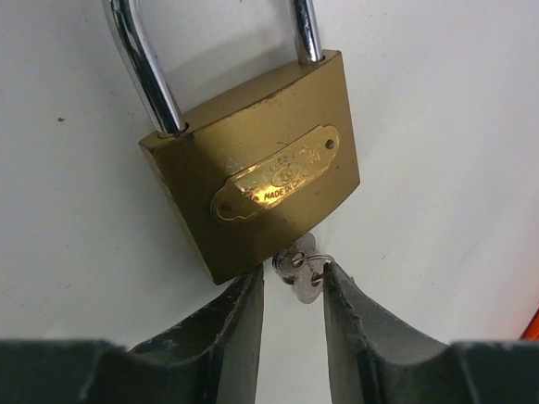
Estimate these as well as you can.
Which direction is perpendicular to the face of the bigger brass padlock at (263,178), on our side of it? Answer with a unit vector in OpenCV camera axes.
x=0.55, y=0.35, z=-0.76
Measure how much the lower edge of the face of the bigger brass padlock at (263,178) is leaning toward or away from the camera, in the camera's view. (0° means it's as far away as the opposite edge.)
Away by 21°.
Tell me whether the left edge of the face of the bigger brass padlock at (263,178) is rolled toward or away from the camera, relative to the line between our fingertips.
Toward.
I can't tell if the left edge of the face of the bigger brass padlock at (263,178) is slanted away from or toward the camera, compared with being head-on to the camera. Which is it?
Toward.
